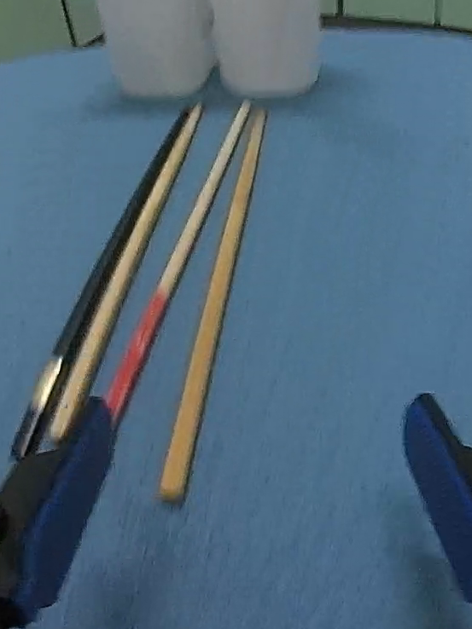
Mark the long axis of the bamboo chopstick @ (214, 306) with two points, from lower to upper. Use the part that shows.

(170, 503) and (262, 110)

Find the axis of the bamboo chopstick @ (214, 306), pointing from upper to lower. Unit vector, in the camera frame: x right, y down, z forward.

x=-0.15, y=0.75, z=-0.64

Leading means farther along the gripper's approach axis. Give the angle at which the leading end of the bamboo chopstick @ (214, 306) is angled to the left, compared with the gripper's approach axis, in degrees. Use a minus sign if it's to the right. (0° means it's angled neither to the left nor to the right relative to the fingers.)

-8

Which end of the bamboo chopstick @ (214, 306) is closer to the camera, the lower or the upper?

Lower

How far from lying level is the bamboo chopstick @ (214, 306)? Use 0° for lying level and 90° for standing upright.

0°

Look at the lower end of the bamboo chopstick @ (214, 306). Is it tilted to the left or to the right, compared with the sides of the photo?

Left

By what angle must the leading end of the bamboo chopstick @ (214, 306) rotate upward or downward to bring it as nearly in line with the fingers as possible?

Turn it down by 29°

